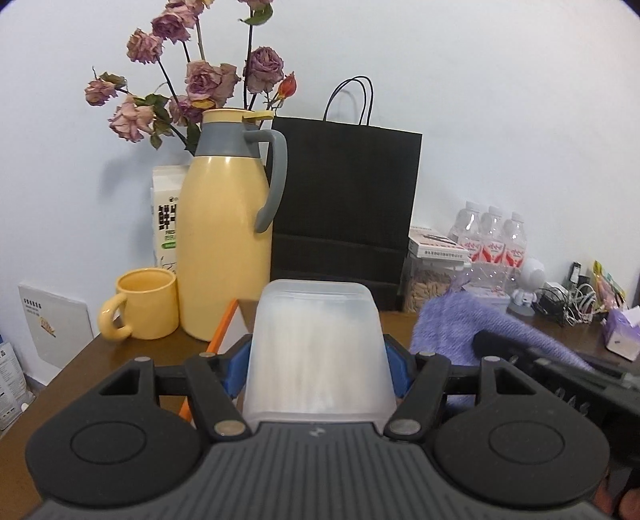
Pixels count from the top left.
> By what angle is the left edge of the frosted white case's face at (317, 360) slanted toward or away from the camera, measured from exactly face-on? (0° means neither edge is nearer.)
5 deg toward the camera.
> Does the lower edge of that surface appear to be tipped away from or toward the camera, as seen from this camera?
Toward the camera.
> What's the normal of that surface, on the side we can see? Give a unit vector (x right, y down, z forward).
x=0.08, y=-0.75, z=-0.66
